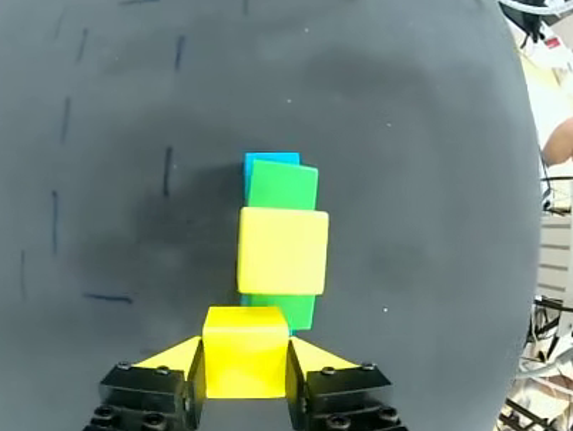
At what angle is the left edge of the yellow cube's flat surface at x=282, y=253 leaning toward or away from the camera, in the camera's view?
toward by 11°
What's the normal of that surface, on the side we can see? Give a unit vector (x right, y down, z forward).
x=0.20, y=-0.04, z=-0.98
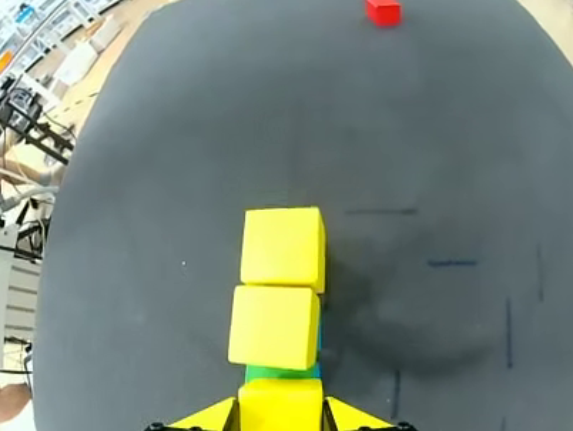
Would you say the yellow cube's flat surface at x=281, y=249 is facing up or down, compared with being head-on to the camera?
up
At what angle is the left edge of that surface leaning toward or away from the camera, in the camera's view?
away by 13°
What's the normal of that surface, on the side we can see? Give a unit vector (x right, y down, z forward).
x=-0.21, y=-0.38, z=-0.90
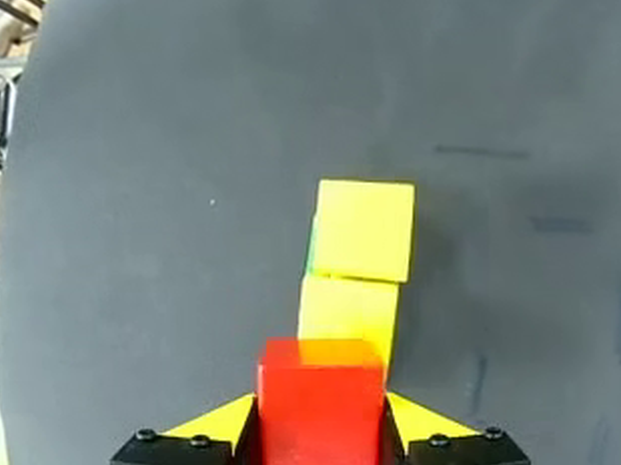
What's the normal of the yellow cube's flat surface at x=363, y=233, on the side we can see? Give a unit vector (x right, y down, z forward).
x=-0.23, y=-0.05, z=-0.97
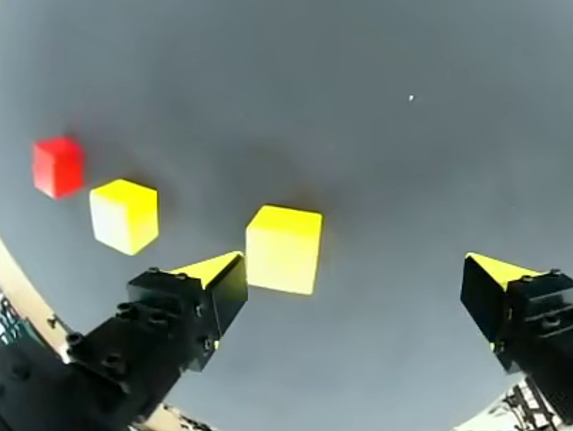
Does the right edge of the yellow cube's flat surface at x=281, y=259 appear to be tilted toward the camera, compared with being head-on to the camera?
yes
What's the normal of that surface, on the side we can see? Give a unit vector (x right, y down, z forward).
x=-0.19, y=0.41, z=-0.89
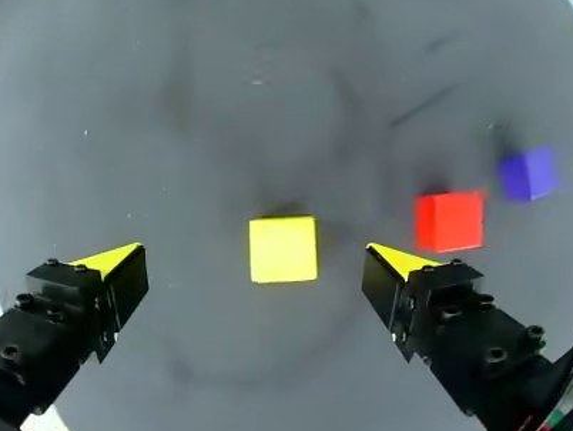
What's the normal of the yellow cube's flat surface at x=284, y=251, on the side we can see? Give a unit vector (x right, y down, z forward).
x=0.00, y=0.03, z=-1.00
